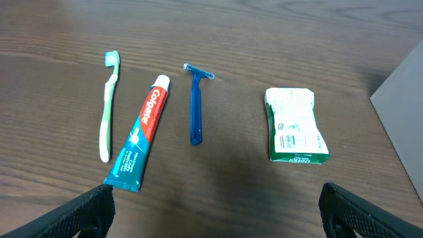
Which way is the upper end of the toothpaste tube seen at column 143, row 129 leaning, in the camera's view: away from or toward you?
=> away from me
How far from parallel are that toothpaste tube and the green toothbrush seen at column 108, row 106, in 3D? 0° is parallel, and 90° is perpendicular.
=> 21°
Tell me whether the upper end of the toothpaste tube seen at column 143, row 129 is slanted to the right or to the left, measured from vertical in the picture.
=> to the right
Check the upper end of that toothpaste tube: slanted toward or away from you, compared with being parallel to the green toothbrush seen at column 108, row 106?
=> toward me
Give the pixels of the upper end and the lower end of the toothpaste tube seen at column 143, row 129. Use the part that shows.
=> column 165, row 75 and column 120, row 188
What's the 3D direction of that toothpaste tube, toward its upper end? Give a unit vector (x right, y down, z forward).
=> (0.18, -0.83, 0.53)
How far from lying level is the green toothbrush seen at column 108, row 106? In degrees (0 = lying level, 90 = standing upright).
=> 1°
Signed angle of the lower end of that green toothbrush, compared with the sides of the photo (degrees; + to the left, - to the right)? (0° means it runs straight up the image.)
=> 8
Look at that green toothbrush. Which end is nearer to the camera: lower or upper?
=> the lower end
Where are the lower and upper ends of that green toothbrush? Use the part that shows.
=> column 101, row 162 and column 115, row 51
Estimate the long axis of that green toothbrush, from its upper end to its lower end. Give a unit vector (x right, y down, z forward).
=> (0.18, 0.79, -0.58)
